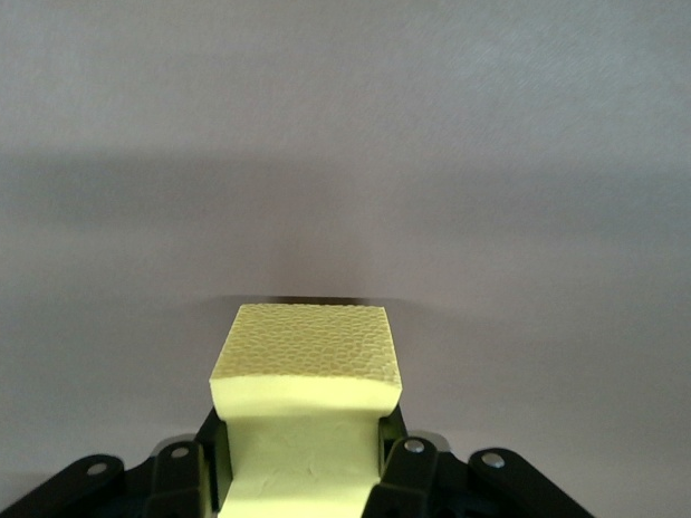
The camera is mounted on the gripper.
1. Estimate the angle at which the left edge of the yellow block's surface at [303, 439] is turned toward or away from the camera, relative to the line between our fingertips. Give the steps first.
Normal (right, down, forward): (0.03, 0.24, -0.97)
Line between the fingertips: (1.00, -0.01, 0.03)
Result: 0°.
